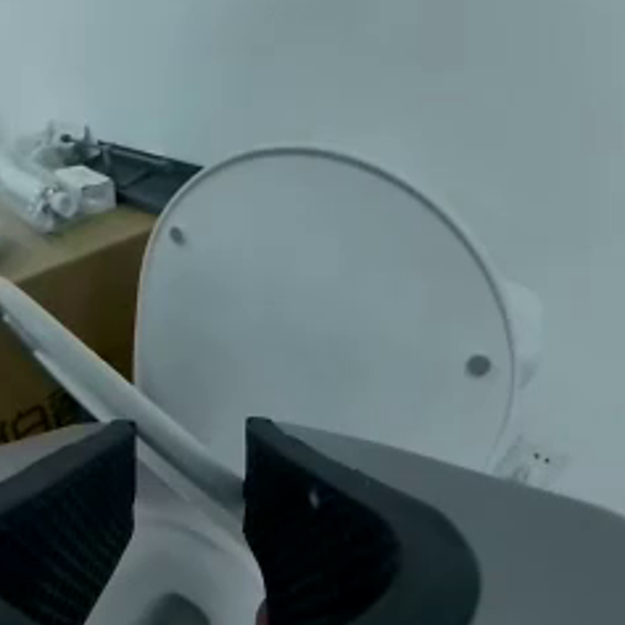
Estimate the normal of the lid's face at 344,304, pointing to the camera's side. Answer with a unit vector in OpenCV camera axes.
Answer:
(-0.44, 0.35, -0.83)
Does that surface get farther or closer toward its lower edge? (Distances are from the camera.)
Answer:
Farther.
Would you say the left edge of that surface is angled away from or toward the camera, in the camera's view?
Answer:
Away.
